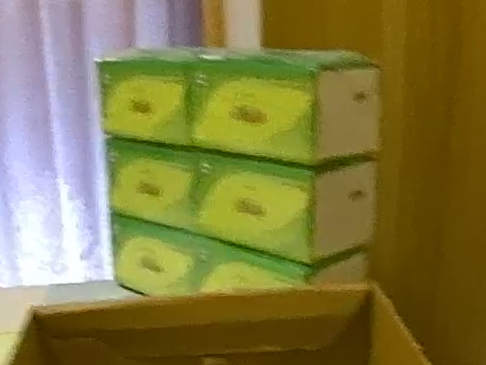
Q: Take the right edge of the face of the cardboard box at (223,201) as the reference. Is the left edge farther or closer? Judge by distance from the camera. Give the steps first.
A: Normal (right, down, forward): x=-0.67, y=0.17, z=-0.72
Result: farther
